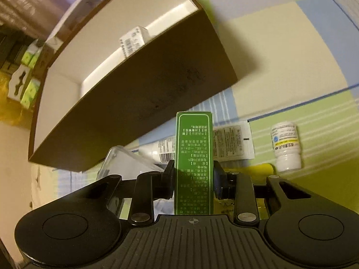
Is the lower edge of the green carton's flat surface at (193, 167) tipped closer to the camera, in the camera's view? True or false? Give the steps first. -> Normal (right, down, forward): [-0.13, -0.34, -0.93]
Result: True
